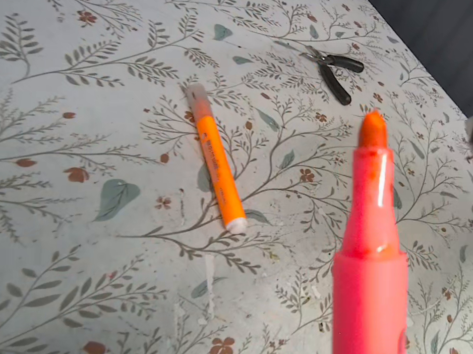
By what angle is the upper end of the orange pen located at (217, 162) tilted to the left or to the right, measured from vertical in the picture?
17° left
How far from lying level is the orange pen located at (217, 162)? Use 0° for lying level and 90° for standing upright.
1°
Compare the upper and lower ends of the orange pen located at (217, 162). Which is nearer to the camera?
Lower
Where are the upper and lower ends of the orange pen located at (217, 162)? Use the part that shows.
(193, 84) and (240, 234)
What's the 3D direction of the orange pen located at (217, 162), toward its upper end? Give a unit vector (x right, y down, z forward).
[-0.25, -0.79, 0.56]
